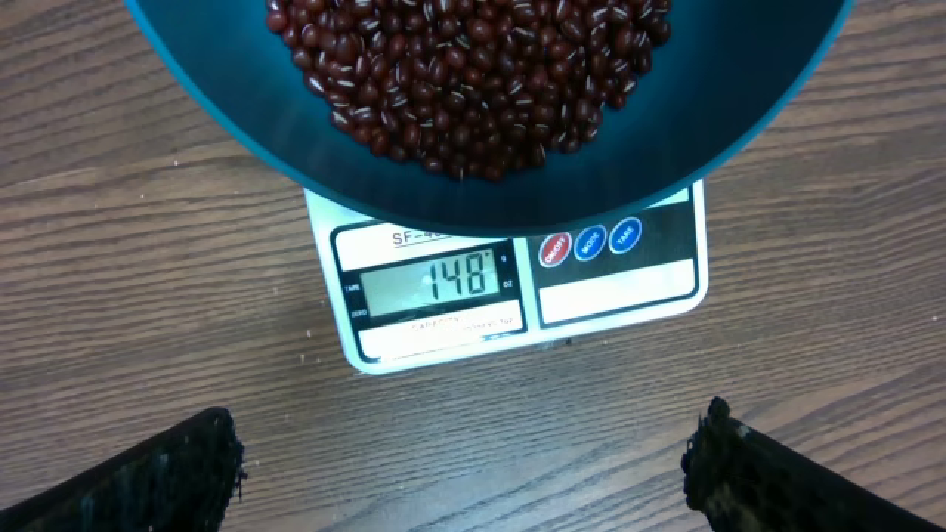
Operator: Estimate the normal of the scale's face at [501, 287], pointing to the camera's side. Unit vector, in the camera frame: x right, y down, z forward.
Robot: x=0.08, y=0.23, z=-0.97
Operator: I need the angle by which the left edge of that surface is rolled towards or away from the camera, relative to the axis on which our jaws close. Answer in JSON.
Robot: {"direction": "towards", "degrees": 5}
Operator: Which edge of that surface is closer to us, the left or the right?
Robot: Left.
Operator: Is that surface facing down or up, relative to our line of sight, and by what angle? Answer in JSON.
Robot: {"direction": "down", "degrees": 16}
